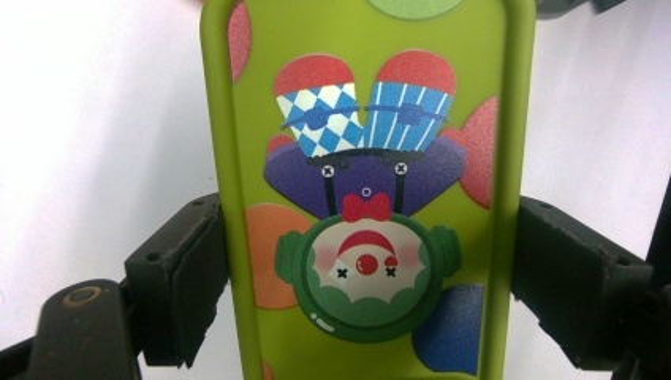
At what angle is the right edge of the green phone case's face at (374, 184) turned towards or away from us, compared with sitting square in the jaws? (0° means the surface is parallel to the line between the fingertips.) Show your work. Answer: Normal (right, down, forward): (-0.05, 0.21, -0.98)
Line between the fingertips: (1.00, 0.00, 0.00)
Result: 3° towards
